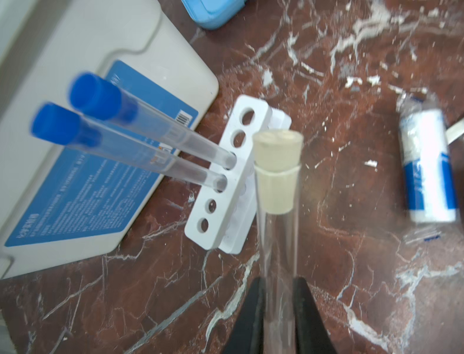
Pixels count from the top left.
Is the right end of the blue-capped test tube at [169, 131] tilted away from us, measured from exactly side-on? yes
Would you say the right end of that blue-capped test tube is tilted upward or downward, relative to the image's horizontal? down
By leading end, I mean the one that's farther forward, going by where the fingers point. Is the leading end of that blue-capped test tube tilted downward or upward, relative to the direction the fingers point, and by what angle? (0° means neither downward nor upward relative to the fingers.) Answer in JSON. {"direction": "down", "degrees": 35}
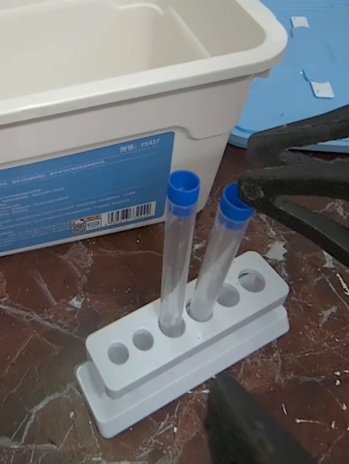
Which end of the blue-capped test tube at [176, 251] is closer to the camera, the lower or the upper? upper
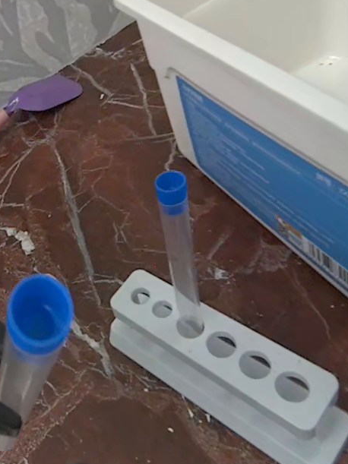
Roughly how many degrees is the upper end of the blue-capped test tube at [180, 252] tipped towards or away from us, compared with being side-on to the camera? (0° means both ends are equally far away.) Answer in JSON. {"direction": "towards", "degrees": 50}
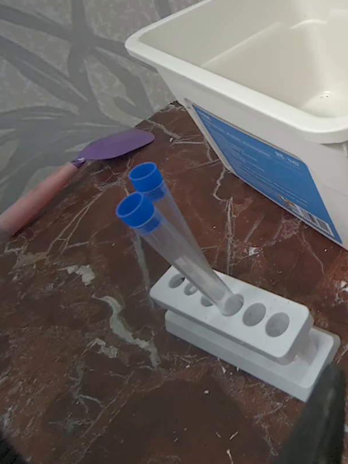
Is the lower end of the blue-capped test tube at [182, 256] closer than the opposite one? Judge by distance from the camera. no
